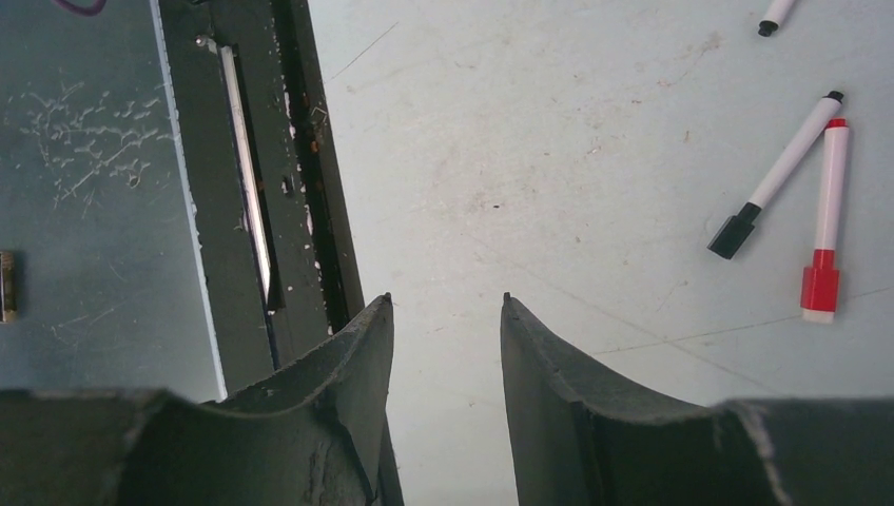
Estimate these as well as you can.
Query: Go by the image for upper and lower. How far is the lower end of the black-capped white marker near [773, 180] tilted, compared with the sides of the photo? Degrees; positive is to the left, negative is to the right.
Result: 37
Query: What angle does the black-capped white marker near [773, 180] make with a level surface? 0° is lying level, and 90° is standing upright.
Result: 2°
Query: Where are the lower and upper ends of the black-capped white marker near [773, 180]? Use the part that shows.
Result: [717, 254] and [840, 92]
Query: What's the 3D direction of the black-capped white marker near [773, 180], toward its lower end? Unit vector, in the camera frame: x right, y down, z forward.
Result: (-0.53, 0.83, 0.18)
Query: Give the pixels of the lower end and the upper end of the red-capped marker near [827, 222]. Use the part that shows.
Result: [817, 322] and [839, 118]
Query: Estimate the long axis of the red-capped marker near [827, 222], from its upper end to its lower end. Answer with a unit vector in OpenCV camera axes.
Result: (-0.09, 1.00, 0.02)
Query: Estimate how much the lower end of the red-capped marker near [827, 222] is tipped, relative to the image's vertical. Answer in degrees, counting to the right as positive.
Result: -6
